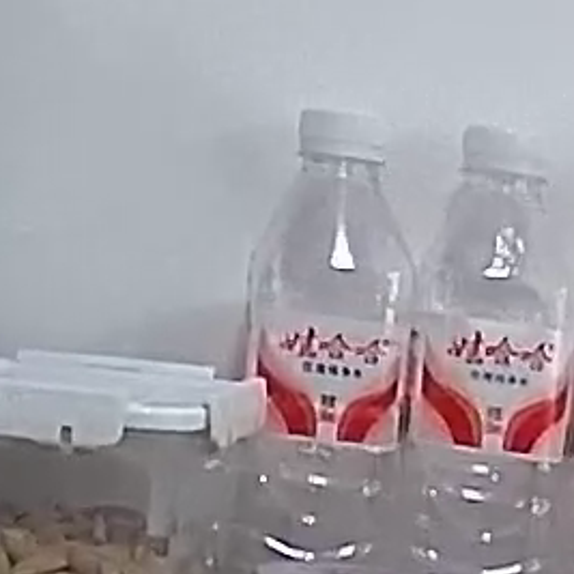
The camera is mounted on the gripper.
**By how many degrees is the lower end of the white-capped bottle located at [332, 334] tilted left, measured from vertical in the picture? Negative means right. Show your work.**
Ends: lower [321, 560]; upper [336, 110]
Result: 2

